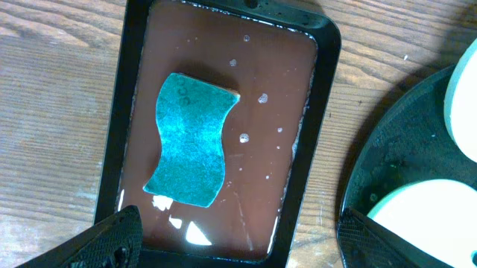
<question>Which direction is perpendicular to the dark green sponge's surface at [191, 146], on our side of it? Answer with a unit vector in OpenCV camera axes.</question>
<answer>[0.18, 0.17, -0.97]</answer>
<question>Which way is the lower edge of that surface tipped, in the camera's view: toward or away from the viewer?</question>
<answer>Away.</answer>
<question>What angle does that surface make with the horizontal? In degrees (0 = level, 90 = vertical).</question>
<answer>6 deg.</answer>
